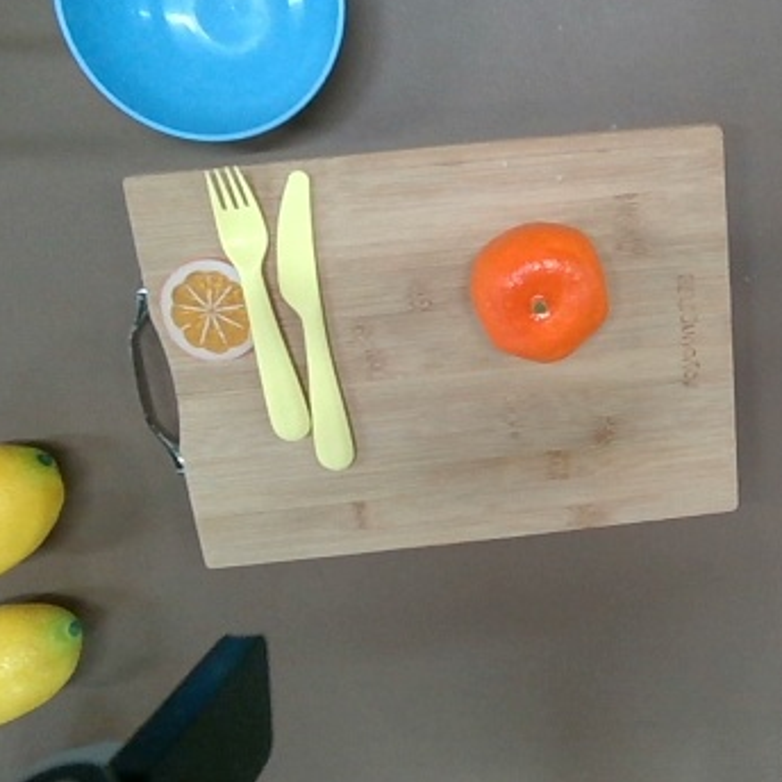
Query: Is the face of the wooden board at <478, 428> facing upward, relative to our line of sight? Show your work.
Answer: Normal (right, down, forward): x=-0.12, y=0.33, z=-0.94
Result: No.
